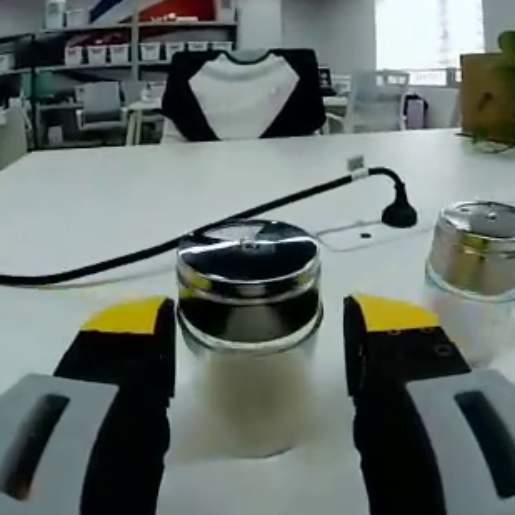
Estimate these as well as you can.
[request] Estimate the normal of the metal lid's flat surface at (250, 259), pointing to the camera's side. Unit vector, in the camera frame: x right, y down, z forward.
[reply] [-0.02, -0.85, -0.53]
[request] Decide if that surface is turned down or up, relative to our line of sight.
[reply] up
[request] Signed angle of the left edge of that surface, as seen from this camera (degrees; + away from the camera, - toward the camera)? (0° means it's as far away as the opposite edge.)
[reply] 3
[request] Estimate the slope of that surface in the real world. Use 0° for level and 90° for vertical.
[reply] 4°
